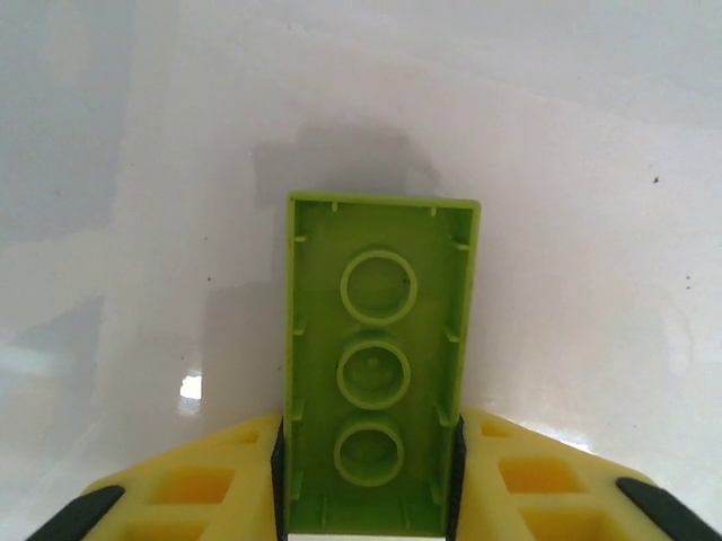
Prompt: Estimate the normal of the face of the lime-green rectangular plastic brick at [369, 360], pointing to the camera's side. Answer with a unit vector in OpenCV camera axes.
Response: [0.03, 0.18, -0.98]

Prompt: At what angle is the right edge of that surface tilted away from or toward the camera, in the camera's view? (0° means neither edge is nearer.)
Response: 3° away

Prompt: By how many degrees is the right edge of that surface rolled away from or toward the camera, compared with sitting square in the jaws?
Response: 2° away

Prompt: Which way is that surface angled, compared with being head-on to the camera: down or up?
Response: down

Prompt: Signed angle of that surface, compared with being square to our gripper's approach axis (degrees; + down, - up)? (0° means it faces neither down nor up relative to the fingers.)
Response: -16

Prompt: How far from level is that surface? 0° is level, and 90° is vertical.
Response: 3°

